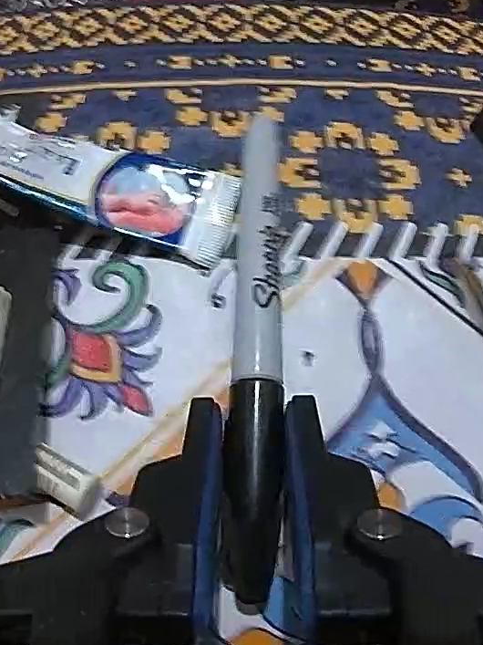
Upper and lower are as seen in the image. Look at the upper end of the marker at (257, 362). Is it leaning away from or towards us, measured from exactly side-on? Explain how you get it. Ends: upper (262, 116); lower (251, 606)
Axis, lower to upper (right, down, forward): [0.04, -0.88, 0.47]
Result: Away
